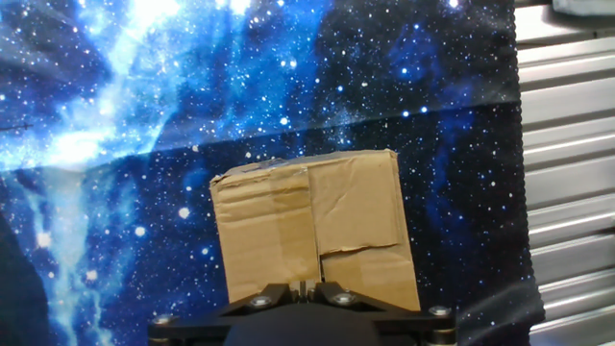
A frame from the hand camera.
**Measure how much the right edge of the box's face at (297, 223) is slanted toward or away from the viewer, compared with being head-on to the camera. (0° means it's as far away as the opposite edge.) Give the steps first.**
Normal (right, down, forward): [0.09, -0.03, -1.00]
Result: 4 degrees away.

